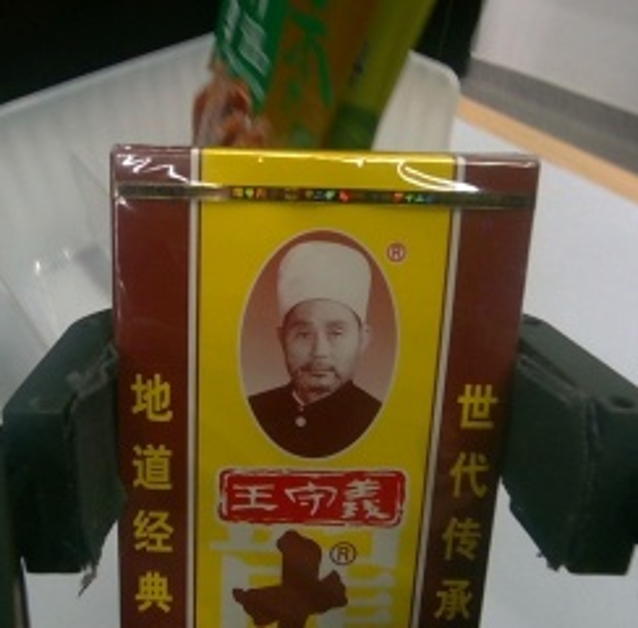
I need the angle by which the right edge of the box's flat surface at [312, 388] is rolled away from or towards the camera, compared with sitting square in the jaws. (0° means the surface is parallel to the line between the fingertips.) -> Towards by 1 degree
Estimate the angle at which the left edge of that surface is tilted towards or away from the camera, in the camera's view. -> Towards by 6 degrees
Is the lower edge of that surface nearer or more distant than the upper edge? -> More distant
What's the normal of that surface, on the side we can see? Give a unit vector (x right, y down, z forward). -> x=0.11, y=0.17, z=-0.98
